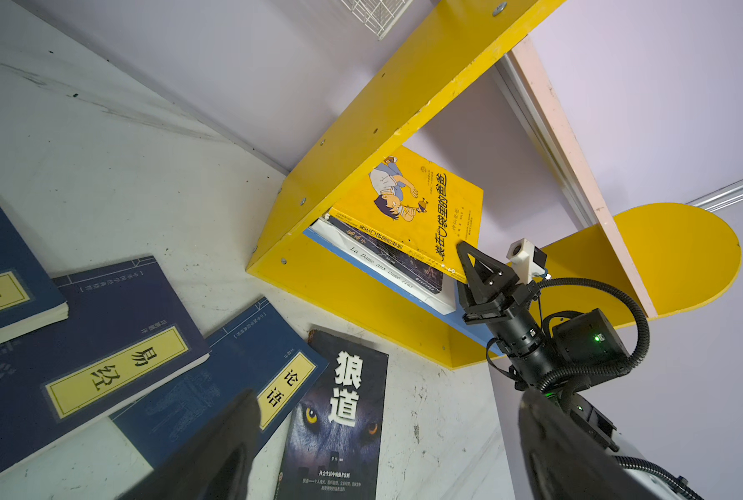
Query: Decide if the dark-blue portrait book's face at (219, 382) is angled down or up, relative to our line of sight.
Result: up
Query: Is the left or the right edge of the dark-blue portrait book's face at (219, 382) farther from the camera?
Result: the right edge
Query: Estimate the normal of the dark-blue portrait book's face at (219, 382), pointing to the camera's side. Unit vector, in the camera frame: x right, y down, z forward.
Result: x=0.54, y=-0.57, z=-0.61
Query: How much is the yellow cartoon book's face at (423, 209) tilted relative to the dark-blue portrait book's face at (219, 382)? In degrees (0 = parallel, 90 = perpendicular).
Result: 21°
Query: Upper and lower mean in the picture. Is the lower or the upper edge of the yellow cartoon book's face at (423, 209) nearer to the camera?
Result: the lower edge
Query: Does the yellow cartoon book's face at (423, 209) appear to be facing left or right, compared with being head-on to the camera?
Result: right
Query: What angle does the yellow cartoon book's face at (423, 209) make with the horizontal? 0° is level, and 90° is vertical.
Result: 25°
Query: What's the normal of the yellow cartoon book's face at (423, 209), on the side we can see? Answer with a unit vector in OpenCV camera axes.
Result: x=0.34, y=-0.38, z=-0.86
